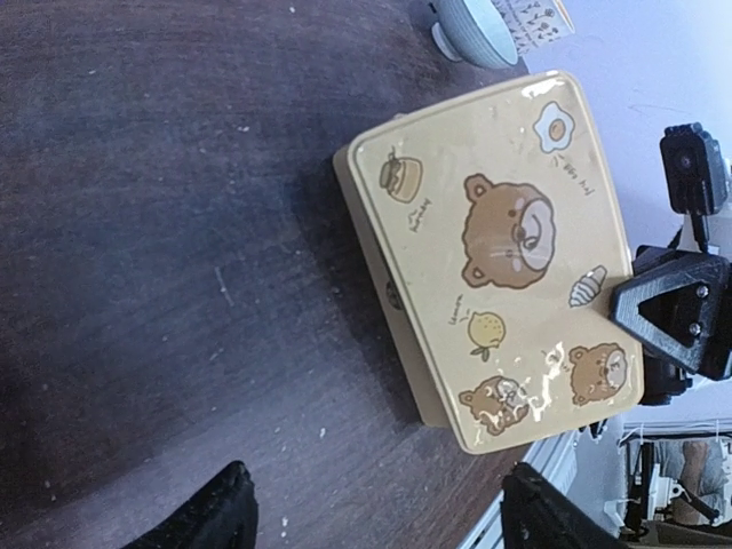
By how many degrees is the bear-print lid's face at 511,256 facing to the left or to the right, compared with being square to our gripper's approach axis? Left by 6°
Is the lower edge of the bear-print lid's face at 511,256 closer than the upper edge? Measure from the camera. No
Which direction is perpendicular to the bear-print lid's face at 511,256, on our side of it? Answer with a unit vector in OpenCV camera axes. x=-0.13, y=0.23, z=-0.96
